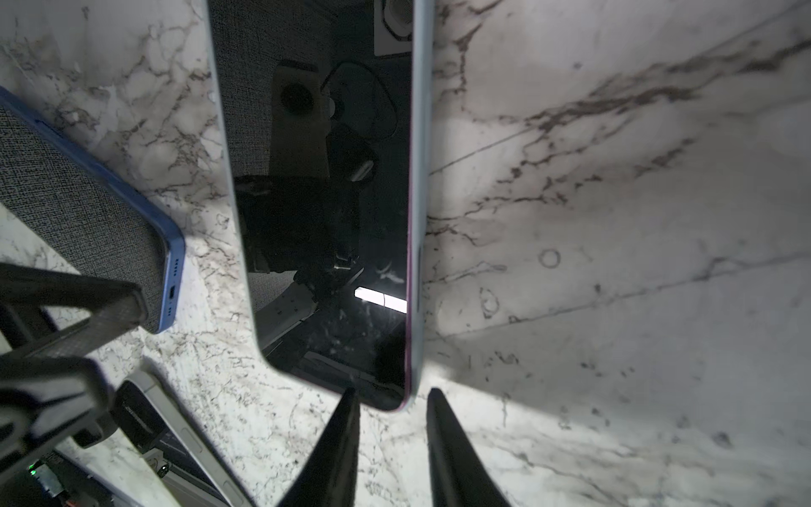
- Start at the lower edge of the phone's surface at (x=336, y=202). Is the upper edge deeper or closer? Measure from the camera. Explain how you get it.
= Normal (right, down, forward): (-0.32, 0.30, -0.90)
Result: Closer.
